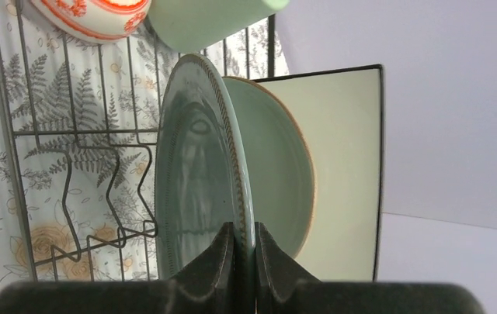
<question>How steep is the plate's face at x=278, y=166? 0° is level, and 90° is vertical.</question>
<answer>89°</answer>
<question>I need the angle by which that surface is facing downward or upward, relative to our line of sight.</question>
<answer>9° down</answer>
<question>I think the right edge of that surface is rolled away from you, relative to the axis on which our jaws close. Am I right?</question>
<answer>Nope</answer>
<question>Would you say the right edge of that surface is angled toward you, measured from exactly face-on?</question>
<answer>Yep</answer>
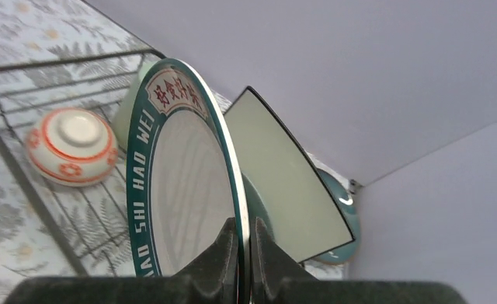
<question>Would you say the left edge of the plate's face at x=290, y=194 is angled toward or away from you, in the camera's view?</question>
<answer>Away</answer>
